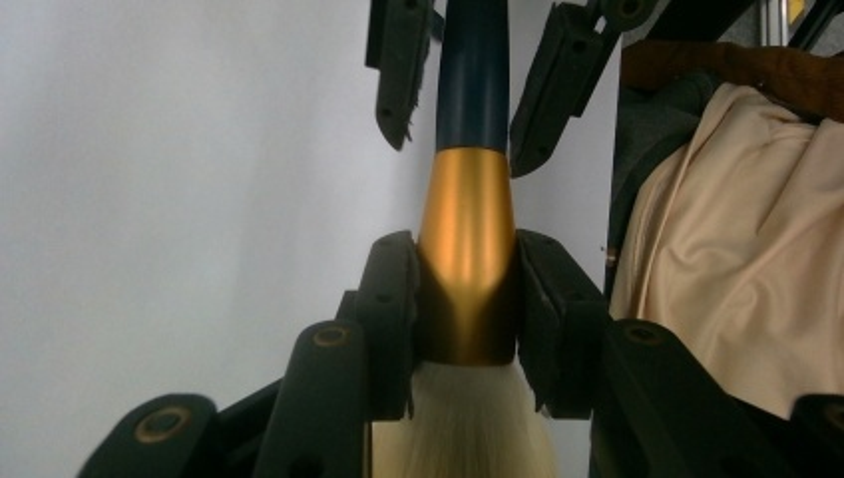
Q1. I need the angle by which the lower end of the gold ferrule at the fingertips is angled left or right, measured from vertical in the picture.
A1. Left by 1°.

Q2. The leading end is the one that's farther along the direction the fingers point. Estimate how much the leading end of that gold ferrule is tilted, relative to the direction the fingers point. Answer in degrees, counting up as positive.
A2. 65

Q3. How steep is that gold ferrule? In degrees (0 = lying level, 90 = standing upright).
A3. 3°.

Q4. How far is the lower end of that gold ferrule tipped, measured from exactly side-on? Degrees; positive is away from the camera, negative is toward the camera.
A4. -5

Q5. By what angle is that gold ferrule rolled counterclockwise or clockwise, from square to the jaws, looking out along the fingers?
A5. Clockwise by 2°.

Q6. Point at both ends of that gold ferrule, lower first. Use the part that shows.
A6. (464,365) and (469,148)

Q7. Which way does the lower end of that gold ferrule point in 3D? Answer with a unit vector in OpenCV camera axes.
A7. x=-0.03, y=0.99, z=-0.12

